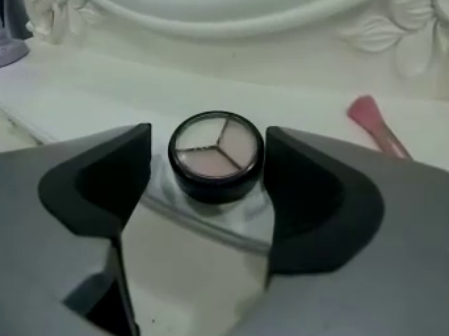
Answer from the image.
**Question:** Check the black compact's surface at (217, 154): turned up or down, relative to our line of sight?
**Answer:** Up.

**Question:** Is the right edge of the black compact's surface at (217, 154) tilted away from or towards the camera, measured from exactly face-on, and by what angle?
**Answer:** 3° towards the camera.

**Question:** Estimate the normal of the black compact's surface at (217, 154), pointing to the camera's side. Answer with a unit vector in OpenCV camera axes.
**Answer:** [-0.02, -0.33, -0.94]

